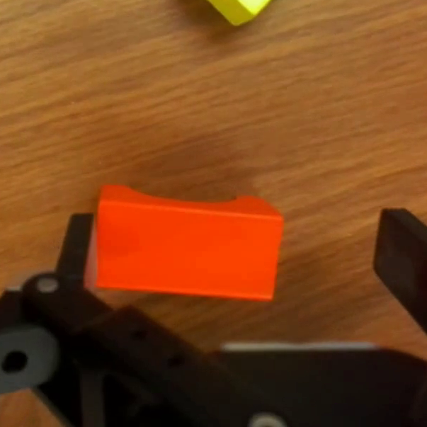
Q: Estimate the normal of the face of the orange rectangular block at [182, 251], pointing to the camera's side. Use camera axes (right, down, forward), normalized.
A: [0.15, 0.21, -0.97]
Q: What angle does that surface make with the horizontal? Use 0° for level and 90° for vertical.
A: 2°.
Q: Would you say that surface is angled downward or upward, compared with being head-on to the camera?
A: Down.
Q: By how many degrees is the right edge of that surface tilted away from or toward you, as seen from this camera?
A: Away by 5°.
